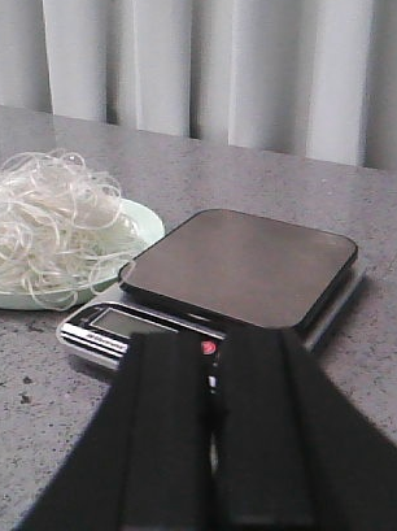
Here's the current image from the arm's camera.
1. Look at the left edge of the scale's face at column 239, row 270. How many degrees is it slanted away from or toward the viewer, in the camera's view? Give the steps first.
Normal (right, down, forward): [0.00, -0.87, -0.50]
Result: toward by 3°
